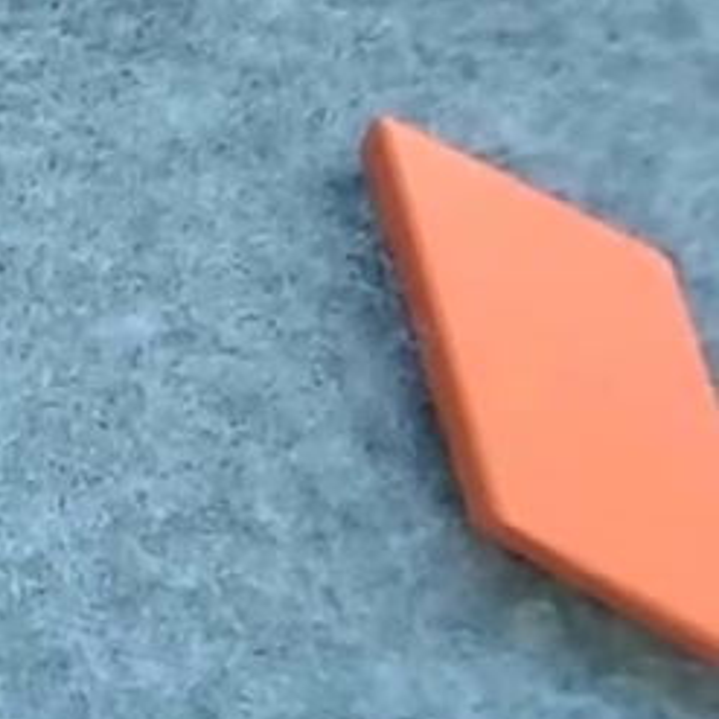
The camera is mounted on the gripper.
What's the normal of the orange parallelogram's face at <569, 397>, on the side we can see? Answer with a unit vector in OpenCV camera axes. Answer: x=0.23, y=-0.25, z=-0.94
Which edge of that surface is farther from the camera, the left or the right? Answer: Right.
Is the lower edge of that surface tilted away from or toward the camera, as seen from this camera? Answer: Toward.
